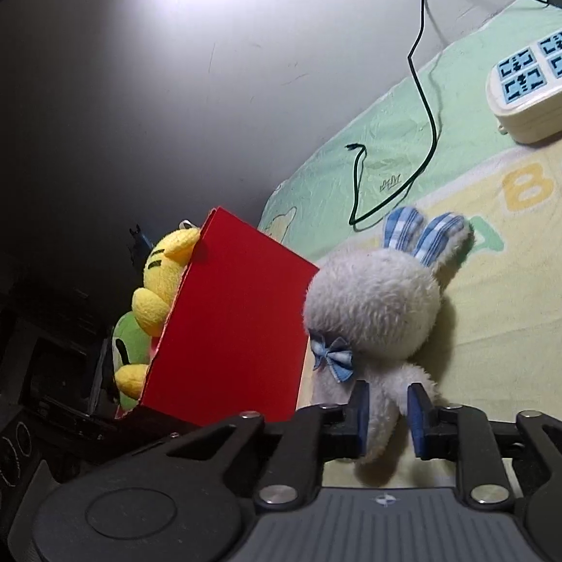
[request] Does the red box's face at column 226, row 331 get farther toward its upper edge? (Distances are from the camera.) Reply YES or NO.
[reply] YES
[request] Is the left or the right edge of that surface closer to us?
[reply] Left.
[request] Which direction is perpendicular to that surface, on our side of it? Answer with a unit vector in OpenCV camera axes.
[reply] (0.52, -0.36, -0.77)
